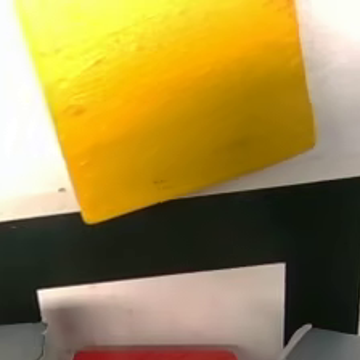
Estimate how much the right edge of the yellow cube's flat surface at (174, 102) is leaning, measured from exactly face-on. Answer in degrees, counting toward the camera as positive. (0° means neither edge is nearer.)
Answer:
-7
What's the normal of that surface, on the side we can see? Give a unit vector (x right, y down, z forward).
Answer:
[0.13, 0.19, -0.97]
